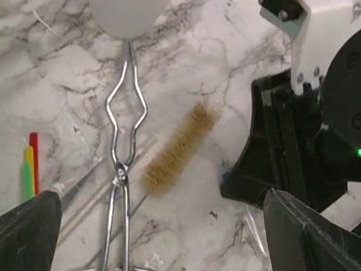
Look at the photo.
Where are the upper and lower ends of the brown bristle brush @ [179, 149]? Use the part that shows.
[210, 104] and [148, 195]
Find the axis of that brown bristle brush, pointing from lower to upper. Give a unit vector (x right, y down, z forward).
[0.51, -0.74, 0.44]
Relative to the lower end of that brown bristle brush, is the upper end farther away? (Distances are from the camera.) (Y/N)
Y
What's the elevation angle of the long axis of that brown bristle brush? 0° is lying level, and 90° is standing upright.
0°
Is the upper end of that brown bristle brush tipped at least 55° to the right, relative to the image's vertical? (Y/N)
N
